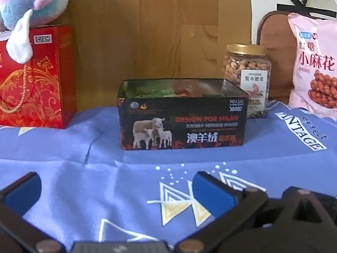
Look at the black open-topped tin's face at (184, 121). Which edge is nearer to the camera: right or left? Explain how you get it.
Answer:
Normal (right, down, forward): (0.11, 0.38, -0.92)
Result: Left
